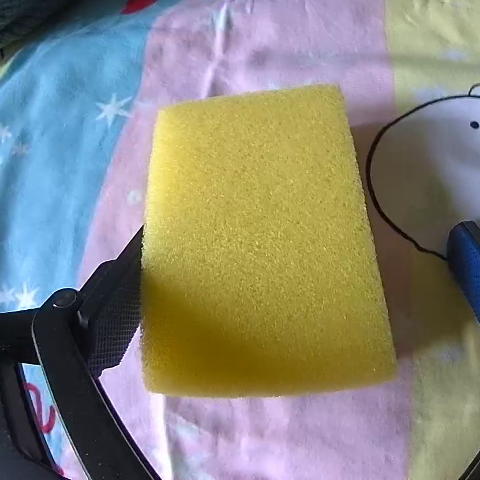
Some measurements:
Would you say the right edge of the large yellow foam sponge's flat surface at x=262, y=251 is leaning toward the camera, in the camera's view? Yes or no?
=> yes
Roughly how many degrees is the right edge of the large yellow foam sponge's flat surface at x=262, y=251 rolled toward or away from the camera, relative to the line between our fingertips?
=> toward by 3°
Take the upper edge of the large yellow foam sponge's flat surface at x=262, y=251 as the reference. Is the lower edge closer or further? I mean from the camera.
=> closer
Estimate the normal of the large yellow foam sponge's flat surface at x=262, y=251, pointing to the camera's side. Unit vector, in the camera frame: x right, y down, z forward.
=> [-0.22, -0.26, -0.94]
